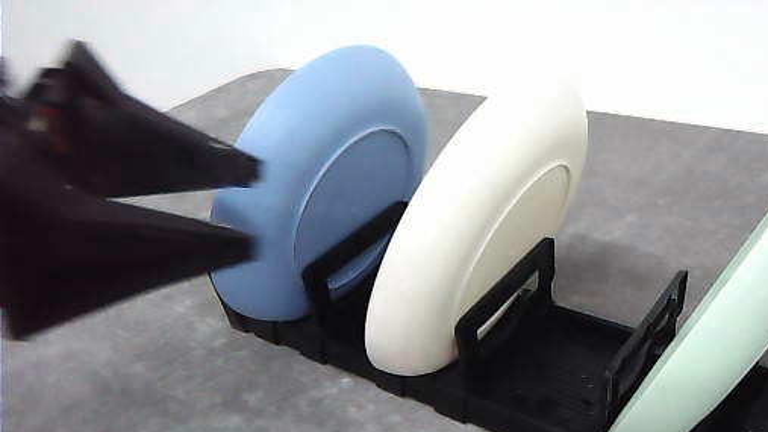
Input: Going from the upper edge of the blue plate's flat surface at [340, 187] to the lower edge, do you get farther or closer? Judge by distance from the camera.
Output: farther
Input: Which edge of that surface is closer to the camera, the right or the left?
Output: the left edge
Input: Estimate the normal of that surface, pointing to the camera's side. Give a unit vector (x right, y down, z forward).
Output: (0.74, 0.49, -0.45)
